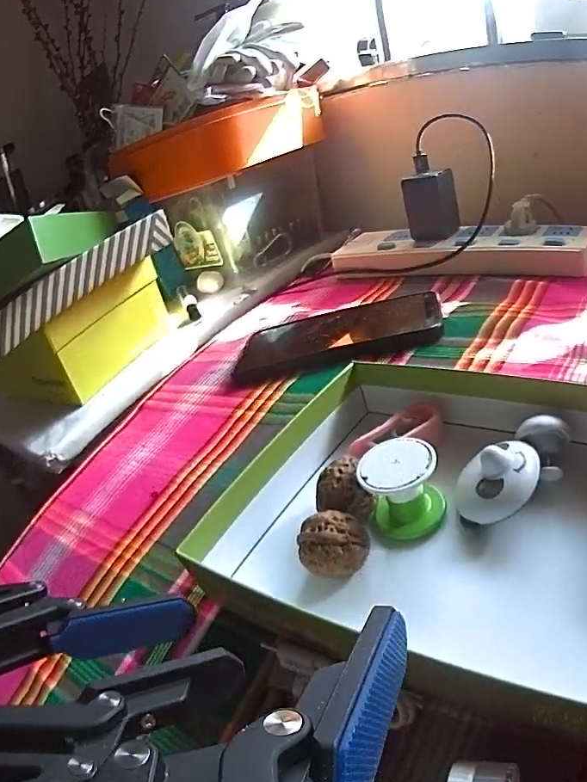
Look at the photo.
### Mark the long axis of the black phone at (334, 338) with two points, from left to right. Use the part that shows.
(227, 371) and (443, 311)

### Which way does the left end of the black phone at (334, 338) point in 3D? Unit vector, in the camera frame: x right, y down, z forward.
x=-0.94, y=0.26, z=0.23

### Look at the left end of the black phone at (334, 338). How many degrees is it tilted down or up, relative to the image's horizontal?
down by 16°

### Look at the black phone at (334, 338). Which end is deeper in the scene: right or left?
left

